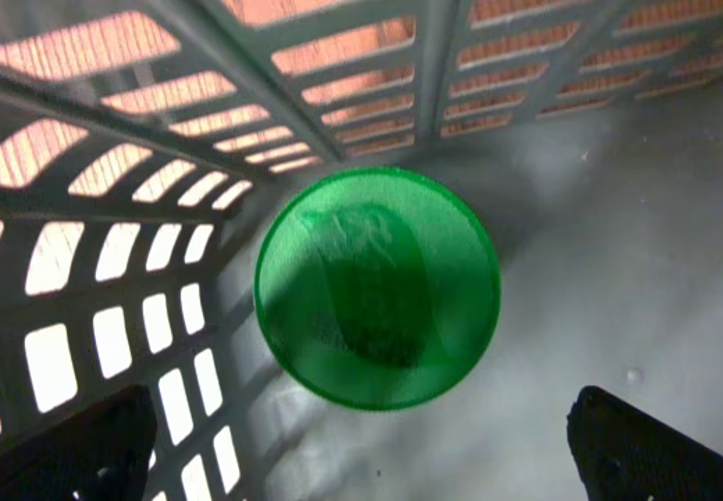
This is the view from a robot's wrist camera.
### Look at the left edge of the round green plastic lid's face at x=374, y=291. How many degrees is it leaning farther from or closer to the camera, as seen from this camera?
3° farther.

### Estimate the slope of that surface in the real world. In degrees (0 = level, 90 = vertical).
5°.

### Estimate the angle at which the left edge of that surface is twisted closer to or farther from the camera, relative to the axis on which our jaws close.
5° farther.

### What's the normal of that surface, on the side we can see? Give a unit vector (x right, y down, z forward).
(-0.07, 0.07, -0.99)

